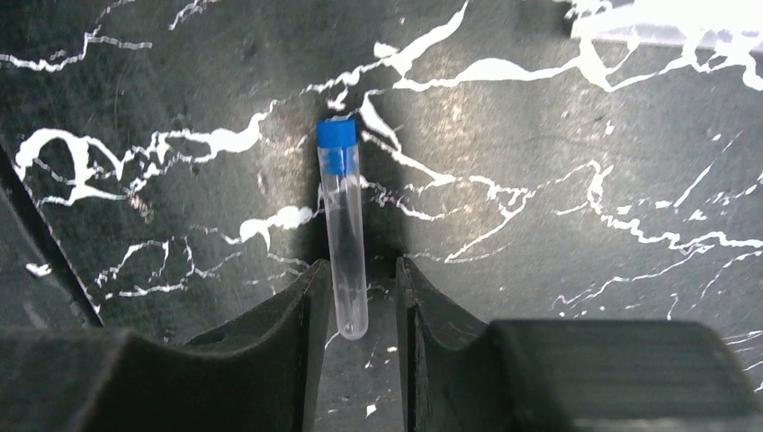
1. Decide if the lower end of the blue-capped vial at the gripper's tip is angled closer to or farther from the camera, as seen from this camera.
Farther
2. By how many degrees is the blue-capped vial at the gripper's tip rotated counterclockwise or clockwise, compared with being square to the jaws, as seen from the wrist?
CCW by 3°
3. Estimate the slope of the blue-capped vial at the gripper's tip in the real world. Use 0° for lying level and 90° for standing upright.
3°
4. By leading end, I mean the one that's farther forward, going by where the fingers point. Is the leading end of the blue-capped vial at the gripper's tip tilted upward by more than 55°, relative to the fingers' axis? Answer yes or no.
Yes
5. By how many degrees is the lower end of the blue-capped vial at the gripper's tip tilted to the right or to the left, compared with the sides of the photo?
Right by 5°
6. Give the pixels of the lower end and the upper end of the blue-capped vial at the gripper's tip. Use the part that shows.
x=354, y=339 and x=336, y=120
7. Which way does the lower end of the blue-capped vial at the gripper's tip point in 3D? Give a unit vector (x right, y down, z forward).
(0.04, 0.92, 0.38)
